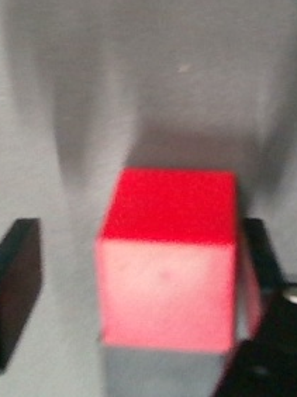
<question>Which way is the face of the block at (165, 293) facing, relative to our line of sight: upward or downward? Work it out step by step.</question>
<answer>Normal (right, down, forward): [-0.14, 0.48, -0.86]
Result: Downward.</answer>
